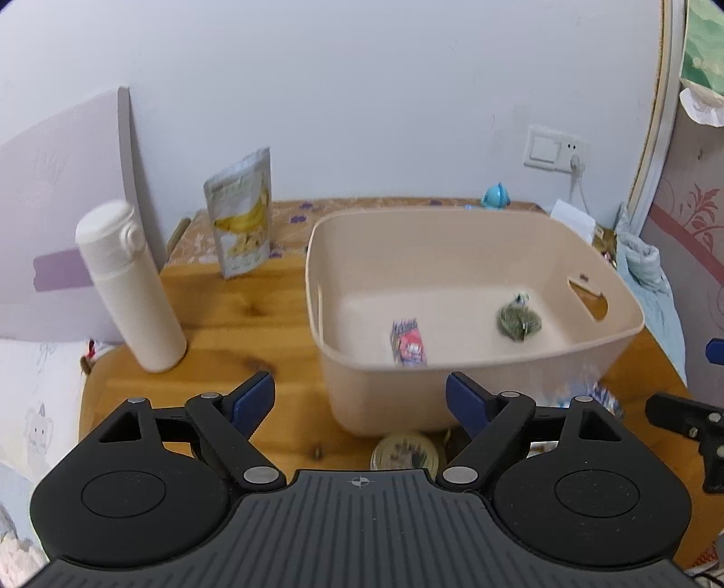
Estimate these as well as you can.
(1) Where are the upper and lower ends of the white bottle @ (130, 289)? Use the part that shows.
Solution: (99, 205) and (170, 369)
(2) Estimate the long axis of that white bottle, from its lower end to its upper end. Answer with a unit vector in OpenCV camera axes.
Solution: [0.05, -0.76, -0.65]
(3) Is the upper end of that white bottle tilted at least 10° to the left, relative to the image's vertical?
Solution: yes
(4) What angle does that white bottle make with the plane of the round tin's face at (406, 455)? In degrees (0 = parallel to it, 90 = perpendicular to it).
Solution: 88°
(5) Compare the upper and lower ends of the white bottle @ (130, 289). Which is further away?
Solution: the lower end
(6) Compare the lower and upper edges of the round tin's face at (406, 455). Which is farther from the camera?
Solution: the upper edge
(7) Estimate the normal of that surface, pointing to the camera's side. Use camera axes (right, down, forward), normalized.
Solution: [0.02, -0.75, -0.66]
